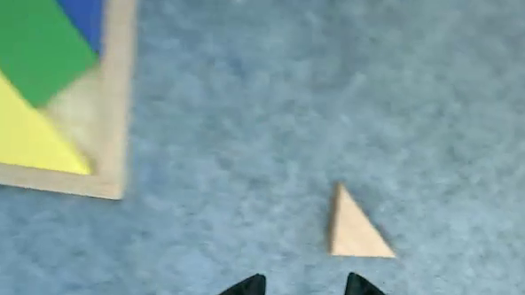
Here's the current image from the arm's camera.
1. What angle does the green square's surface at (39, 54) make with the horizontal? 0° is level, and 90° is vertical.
1°
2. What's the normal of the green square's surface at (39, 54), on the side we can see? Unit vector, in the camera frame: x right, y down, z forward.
(0.01, 0.17, -0.99)
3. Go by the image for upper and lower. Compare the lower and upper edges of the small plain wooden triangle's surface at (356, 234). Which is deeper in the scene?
The lower edge
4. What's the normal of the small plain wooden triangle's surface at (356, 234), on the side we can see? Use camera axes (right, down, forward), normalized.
(-0.03, 0.17, -0.98)
